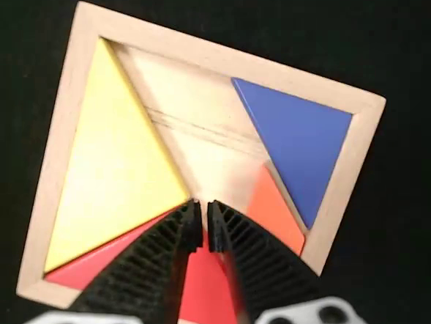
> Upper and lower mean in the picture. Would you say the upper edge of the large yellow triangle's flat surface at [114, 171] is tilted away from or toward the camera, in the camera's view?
toward
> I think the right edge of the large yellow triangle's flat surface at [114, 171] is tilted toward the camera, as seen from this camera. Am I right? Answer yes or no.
yes
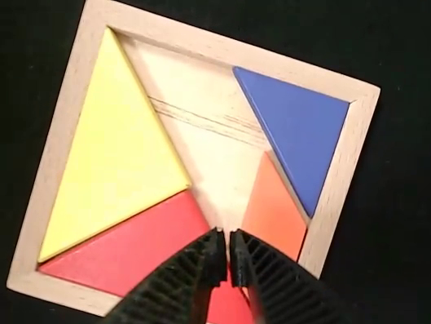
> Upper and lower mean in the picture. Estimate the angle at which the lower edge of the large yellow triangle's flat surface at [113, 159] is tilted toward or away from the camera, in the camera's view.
2° toward
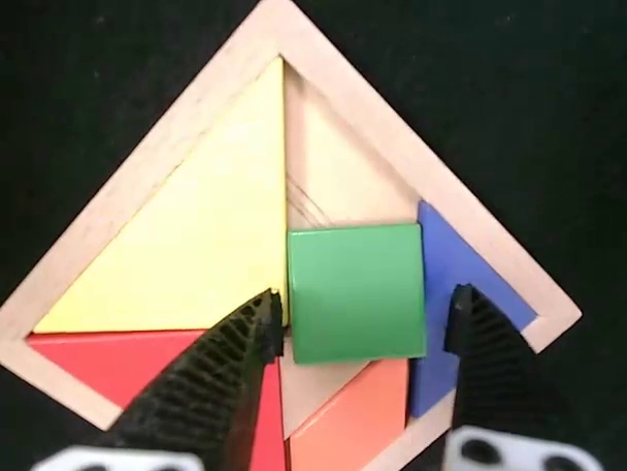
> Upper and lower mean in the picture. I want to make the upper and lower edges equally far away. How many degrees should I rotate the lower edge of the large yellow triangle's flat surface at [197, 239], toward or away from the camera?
turn it 16° toward the camera
